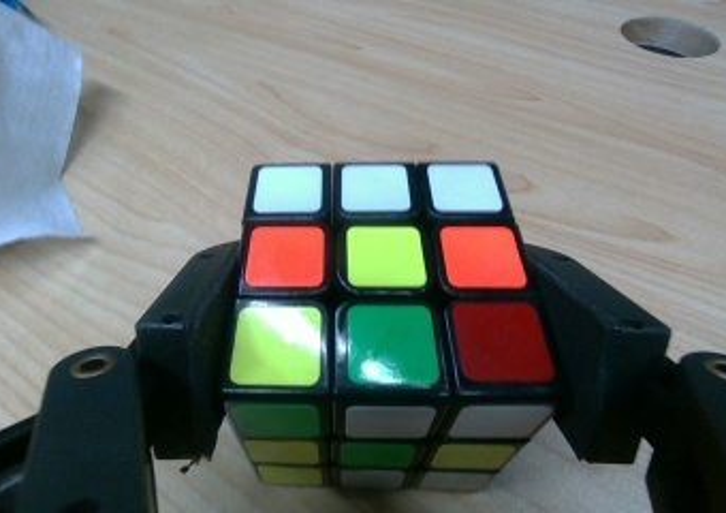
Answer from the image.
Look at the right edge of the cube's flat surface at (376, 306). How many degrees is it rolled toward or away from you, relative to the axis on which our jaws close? 2 degrees toward.
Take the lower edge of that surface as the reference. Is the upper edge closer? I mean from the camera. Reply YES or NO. NO
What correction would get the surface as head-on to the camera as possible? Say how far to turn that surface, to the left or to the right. Turn it 4 degrees left.
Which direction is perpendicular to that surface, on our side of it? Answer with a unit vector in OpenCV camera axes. [0.04, -0.55, -0.83]
